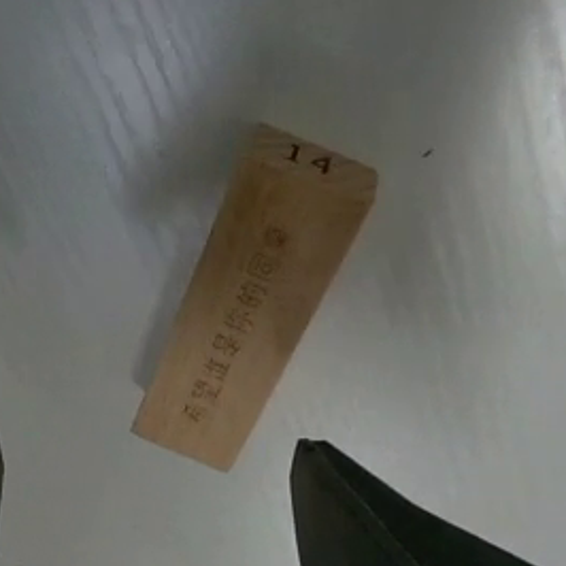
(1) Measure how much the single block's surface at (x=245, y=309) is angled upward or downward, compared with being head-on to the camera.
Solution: 31 degrees down.
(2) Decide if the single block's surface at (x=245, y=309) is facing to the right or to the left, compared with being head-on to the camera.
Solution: Left.
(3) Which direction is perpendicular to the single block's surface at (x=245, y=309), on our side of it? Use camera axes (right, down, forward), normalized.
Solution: x=-0.14, y=0.49, z=-0.86
